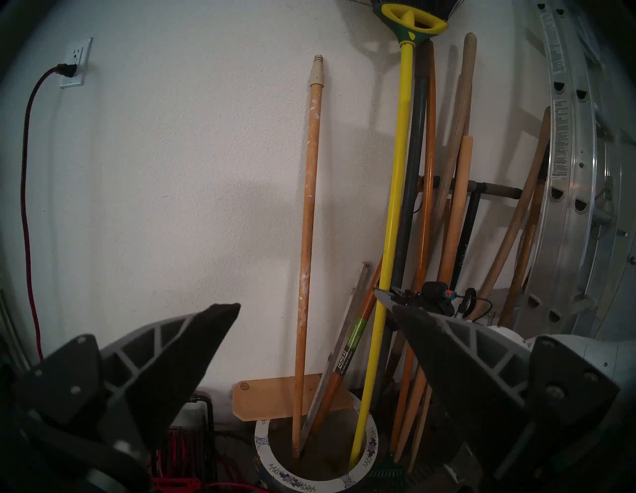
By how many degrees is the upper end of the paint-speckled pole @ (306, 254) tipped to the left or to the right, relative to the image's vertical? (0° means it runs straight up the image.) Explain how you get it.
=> Ends: upper (318, 55); lower (295, 458)
Result: right by 3°
